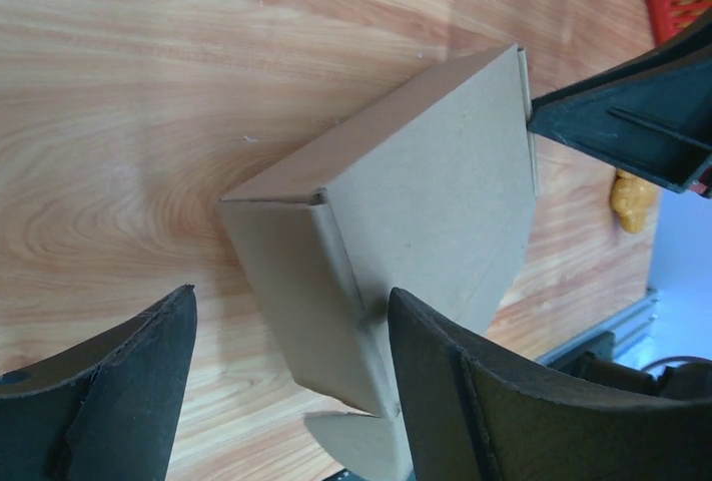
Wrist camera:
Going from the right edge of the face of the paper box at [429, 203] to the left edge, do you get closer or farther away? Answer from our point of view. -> Closer
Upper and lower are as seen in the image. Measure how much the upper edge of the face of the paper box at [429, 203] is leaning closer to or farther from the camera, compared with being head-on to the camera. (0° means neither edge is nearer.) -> 2° closer
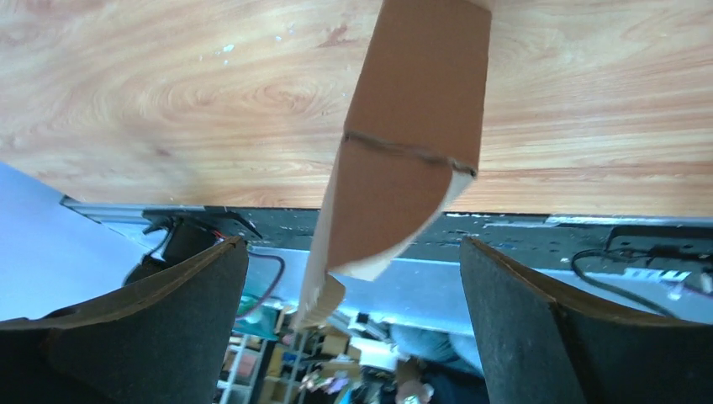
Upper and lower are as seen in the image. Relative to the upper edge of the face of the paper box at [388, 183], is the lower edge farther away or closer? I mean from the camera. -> Closer
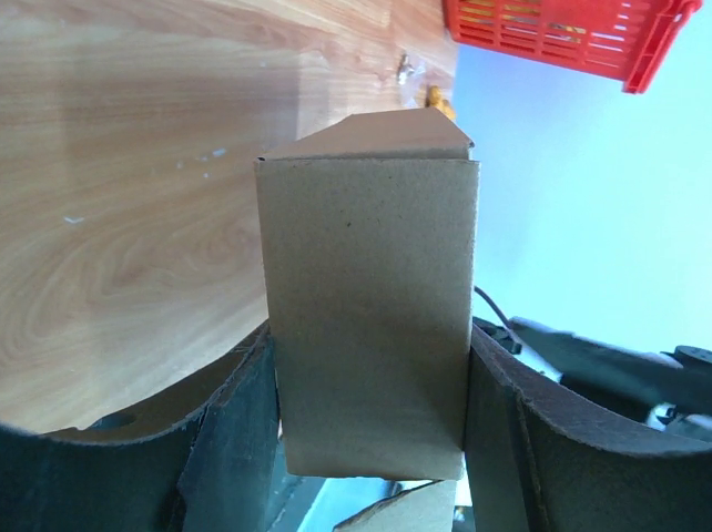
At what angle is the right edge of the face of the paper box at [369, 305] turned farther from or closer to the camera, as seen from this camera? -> 1° closer
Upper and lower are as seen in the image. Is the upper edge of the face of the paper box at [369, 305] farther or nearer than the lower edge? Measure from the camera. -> Nearer
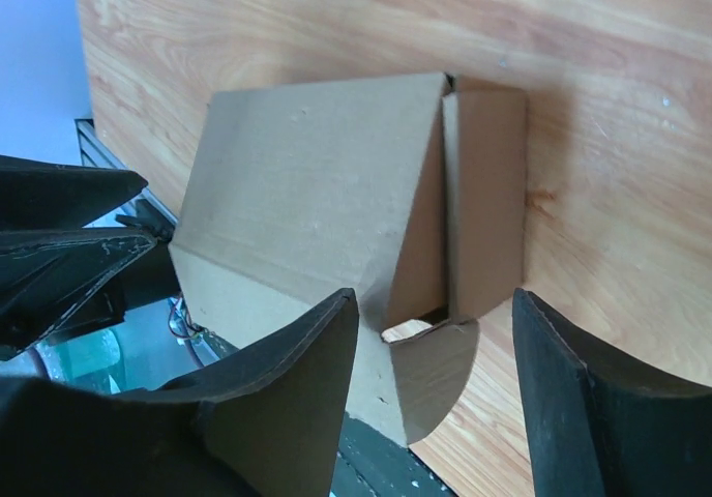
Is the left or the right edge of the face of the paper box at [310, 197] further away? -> Left
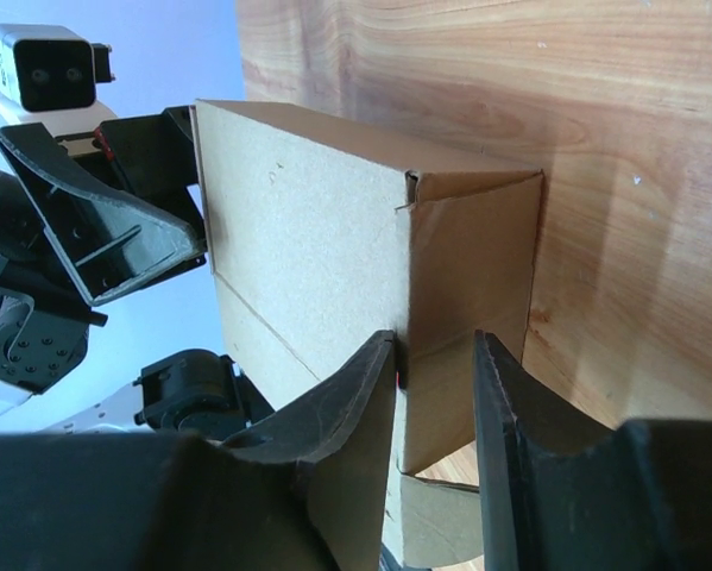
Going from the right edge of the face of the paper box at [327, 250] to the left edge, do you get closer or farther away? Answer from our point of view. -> Farther away
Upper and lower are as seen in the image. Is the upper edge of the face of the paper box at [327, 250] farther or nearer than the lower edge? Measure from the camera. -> Nearer
